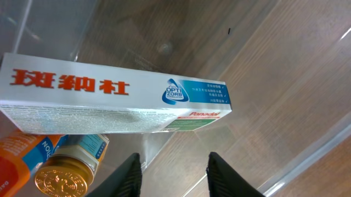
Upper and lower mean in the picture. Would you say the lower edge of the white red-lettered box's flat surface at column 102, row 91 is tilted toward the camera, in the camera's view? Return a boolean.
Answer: true
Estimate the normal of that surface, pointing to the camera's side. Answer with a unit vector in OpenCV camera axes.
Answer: (0.44, -0.35, -0.83)
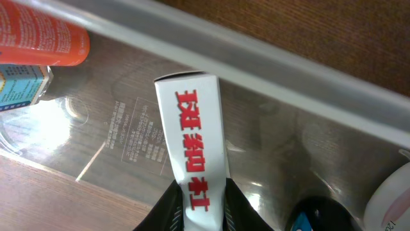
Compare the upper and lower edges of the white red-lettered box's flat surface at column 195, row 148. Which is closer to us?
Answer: upper
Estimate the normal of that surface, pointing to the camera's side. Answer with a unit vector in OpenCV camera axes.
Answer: (-0.04, 0.23, -0.97)
